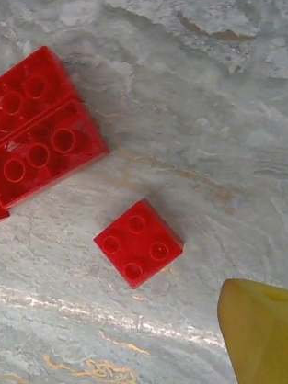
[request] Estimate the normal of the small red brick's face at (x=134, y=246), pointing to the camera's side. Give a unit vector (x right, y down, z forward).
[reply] (-0.11, 0.05, -0.99)
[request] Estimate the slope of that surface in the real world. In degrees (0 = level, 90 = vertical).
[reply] 1 degree
